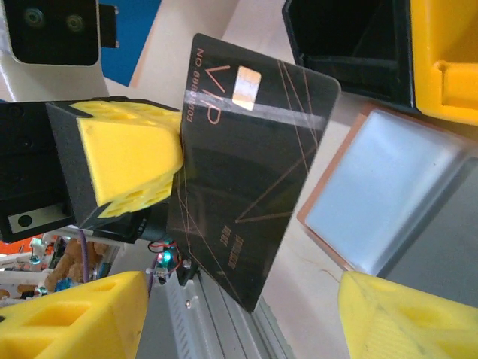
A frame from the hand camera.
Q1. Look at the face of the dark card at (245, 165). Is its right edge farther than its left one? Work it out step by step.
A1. Normal (right, down, forward): (-0.68, 0.19, -0.71)
Result: No

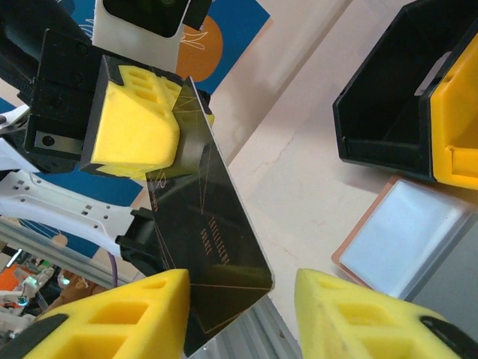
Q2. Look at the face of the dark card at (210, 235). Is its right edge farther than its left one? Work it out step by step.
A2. Normal (right, down, forward): (-0.70, -0.12, -0.71)
Result: No

